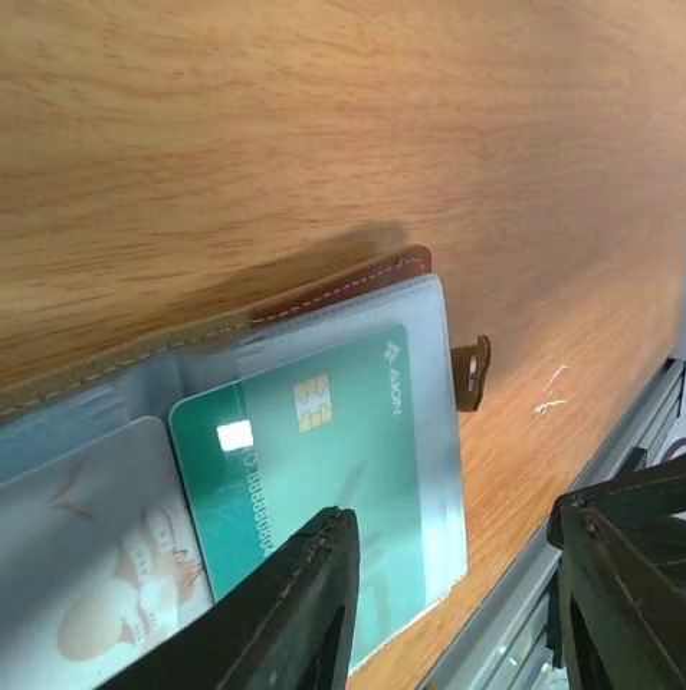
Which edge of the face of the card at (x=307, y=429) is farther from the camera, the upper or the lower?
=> Lower
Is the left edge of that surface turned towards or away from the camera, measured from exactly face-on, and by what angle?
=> 36 degrees towards
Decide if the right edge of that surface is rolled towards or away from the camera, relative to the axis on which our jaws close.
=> Away
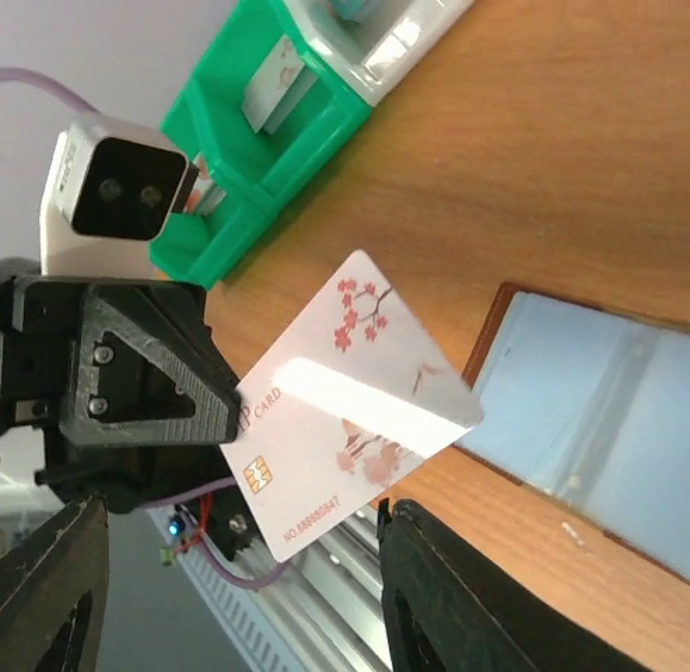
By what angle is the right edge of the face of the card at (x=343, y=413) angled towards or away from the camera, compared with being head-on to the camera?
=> 40 degrees towards
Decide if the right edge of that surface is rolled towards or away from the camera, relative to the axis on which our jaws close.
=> Towards
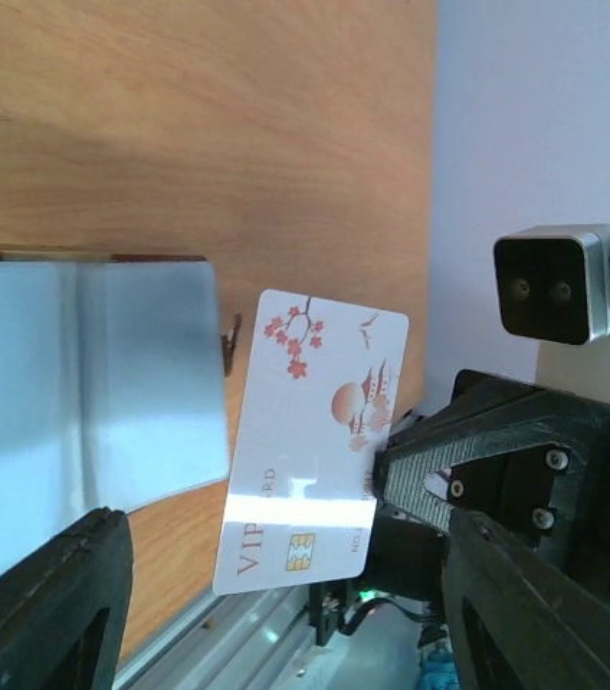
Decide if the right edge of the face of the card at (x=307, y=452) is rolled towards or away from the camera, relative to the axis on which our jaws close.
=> Away
